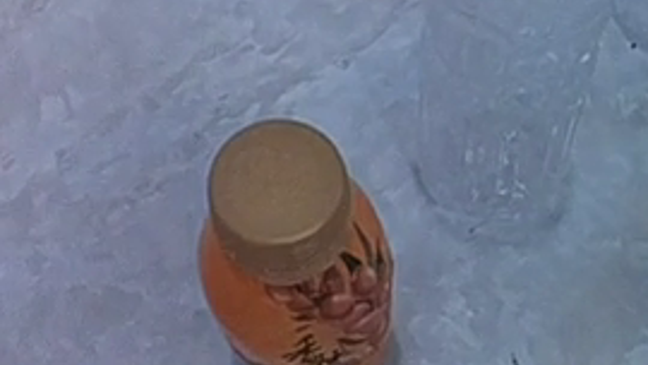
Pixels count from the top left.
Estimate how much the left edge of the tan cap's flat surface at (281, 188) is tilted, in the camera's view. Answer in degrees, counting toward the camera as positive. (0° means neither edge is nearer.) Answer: -6
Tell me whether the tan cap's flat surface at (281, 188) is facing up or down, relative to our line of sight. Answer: Up
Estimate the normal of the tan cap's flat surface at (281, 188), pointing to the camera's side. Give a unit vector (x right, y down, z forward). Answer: (-0.05, -0.44, -0.90)
